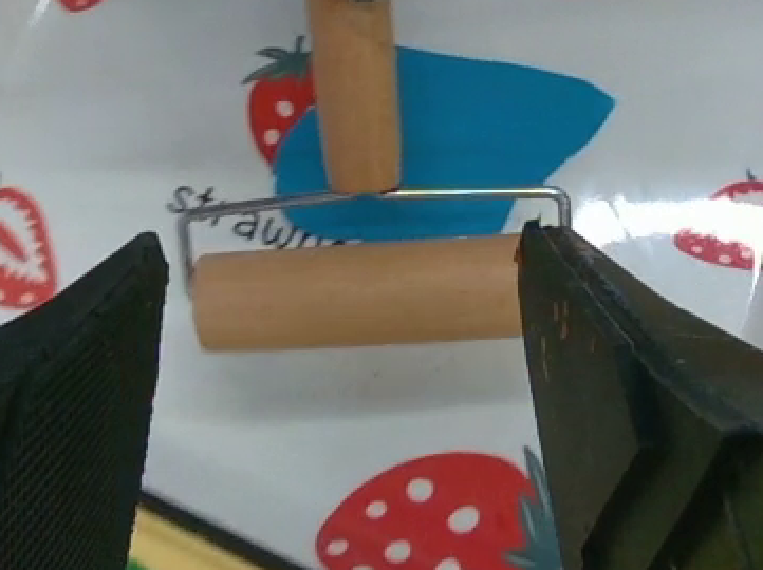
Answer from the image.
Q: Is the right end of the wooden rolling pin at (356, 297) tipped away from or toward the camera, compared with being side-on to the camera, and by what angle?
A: Toward the camera by 7°.
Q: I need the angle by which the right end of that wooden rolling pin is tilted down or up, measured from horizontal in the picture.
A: Up by 1°.
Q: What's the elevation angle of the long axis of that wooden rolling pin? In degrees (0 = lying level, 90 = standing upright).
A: 6°.
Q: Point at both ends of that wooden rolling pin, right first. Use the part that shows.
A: (521, 293) and (191, 301)
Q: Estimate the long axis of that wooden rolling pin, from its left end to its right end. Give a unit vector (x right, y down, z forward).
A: [0.99, -0.03, -0.10]
